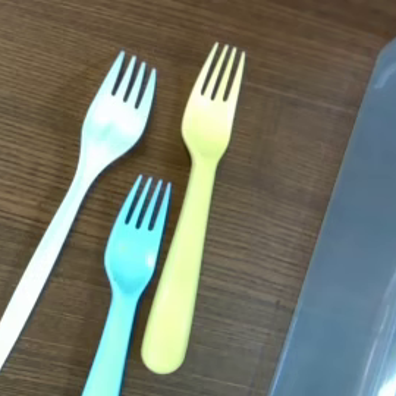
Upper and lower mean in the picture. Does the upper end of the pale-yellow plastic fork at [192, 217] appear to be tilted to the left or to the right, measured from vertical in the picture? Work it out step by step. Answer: Ends: upper [224, 44]; lower [161, 374]
Result: right
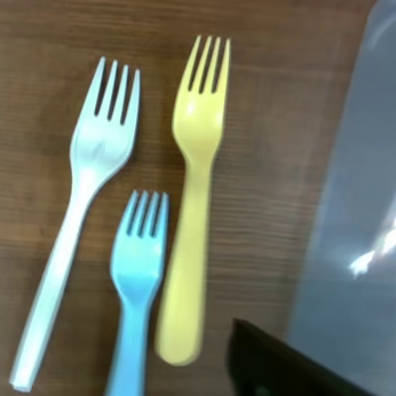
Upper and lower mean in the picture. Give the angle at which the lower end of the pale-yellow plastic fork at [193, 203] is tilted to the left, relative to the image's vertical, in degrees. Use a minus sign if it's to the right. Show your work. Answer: Ends: lower [178, 365]; upper [207, 36]
Result: 5
